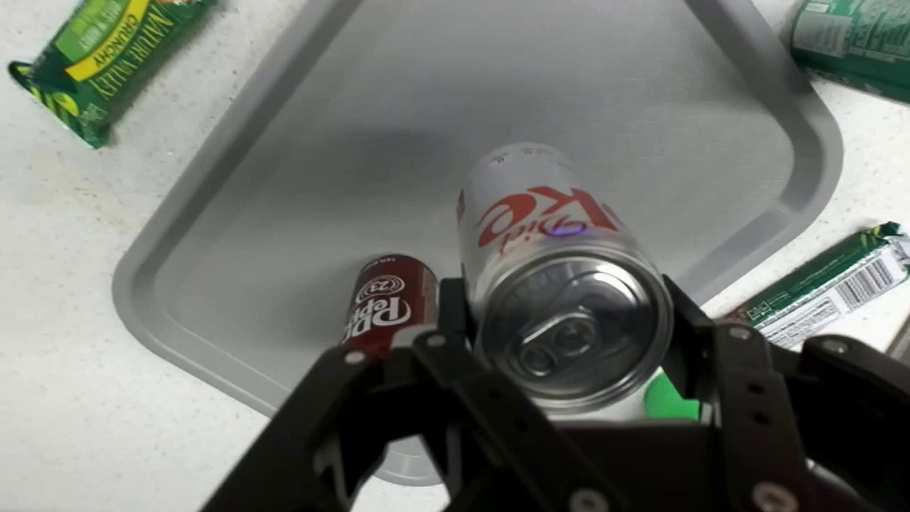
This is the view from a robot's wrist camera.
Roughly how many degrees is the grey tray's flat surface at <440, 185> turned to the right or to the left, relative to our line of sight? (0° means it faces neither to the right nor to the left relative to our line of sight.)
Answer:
to the left by 1 degree
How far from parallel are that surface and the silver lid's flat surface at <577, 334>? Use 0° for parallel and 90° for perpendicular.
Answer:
7 degrees
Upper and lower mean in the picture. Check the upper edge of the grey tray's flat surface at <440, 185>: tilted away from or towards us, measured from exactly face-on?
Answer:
towards us
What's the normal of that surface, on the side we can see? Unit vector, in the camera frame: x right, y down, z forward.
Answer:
[0.01, 0.50, -0.87]
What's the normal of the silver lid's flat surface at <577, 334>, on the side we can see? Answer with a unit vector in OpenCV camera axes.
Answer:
[0.01, 0.39, -0.92]
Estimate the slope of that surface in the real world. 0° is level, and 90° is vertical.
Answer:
7 degrees
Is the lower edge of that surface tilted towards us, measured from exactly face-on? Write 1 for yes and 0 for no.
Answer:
0
